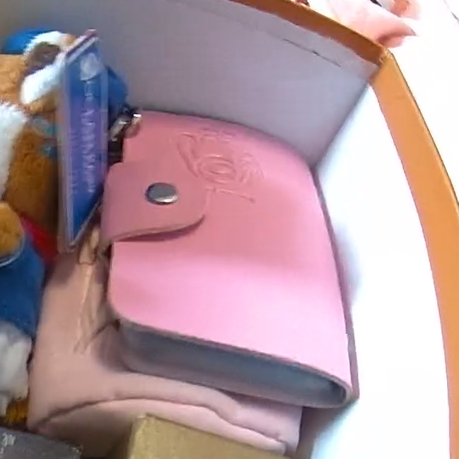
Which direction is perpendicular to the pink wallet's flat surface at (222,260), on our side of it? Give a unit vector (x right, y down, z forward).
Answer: (0.31, -0.66, -0.69)
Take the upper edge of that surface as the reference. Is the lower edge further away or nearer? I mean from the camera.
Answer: nearer
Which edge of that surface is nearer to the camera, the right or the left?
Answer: left
